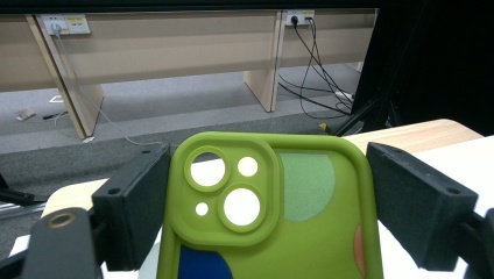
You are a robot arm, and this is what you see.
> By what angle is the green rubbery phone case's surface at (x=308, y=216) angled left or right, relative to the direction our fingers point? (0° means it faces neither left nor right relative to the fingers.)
0 degrees
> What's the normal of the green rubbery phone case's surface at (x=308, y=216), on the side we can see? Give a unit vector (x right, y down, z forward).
x=0.00, y=-0.18, z=-0.98
